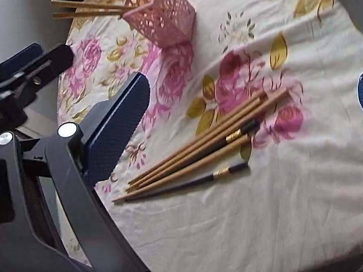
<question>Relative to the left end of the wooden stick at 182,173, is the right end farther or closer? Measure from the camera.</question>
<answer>Closer</answer>
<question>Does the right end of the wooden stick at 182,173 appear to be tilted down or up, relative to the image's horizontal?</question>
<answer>Up</answer>
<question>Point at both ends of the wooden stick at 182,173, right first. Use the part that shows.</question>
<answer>249,137 and 113,202</answer>
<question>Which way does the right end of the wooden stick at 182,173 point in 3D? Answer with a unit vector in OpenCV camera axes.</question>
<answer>x=0.75, y=-0.47, z=-0.47</answer>
